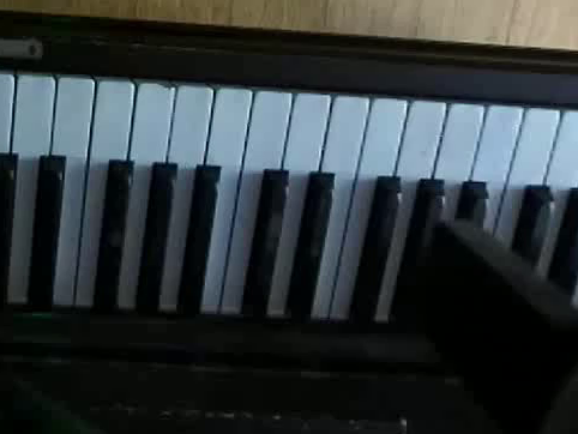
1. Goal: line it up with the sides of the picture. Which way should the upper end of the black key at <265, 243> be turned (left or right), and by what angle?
turn it left by 10 degrees
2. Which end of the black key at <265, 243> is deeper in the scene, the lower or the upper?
the lower end
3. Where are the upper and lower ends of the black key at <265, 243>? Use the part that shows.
<278, 170> and <252, 317>
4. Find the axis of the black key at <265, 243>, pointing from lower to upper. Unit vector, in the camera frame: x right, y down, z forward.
[0.17, -0.95, -0.27]
